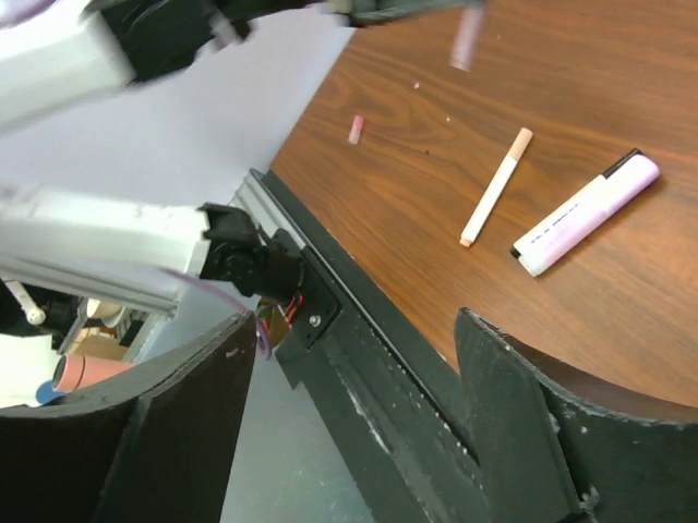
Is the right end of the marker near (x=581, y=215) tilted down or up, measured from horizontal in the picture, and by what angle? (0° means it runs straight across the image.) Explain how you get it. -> Ends: right (x=650, y=158); left (x=520, y=264)
Result: up by 39 deg
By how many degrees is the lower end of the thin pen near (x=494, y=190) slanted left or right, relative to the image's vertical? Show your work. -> Ends: lower (x=463, y=245); upper (x=528, y=129)
Result: left by 29 deg
